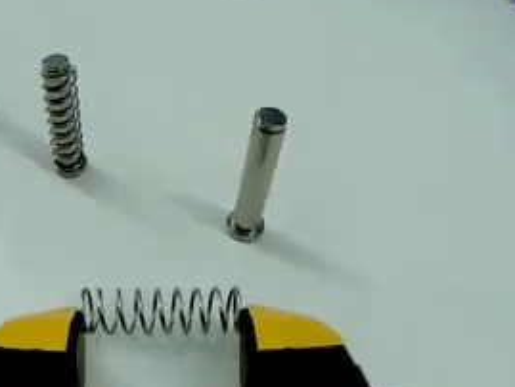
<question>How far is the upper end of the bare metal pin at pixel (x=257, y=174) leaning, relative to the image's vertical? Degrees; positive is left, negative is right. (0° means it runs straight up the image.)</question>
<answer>-14</answer>
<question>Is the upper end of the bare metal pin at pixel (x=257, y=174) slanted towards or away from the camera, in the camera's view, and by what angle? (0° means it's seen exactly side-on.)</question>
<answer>Towards the camera by 44°.</answer>
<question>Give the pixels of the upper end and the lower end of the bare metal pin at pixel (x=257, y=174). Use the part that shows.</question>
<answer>(x=273, y=108) and (x=240, y=240)</answer>
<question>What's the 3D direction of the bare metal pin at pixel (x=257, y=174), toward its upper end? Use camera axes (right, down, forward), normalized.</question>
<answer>(0.18, -0.68, -0.71)</answer>
